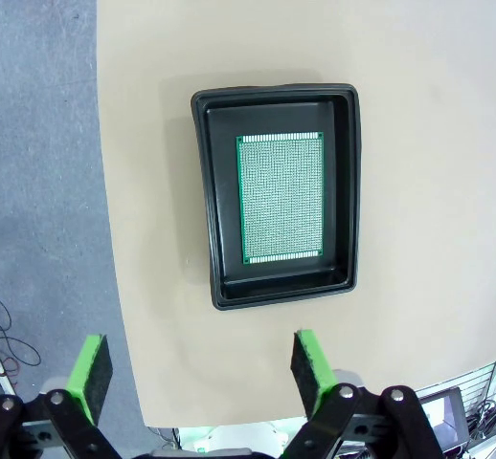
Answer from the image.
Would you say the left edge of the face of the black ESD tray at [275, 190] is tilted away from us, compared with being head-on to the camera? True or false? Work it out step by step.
Normal (right, down, forward): [0.16, 0.32, -0.93]
Result: False.
